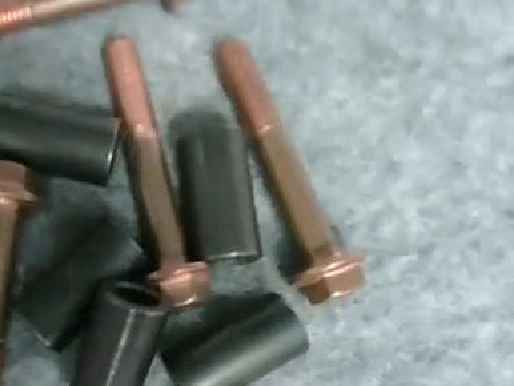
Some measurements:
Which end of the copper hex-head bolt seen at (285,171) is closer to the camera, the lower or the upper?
lower
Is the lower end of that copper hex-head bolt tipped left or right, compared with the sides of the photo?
right
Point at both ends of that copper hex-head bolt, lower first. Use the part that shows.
(341,296) and (227,39)
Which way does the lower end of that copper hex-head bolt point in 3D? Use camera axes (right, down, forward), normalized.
[0.39, 0.88, -0.26]
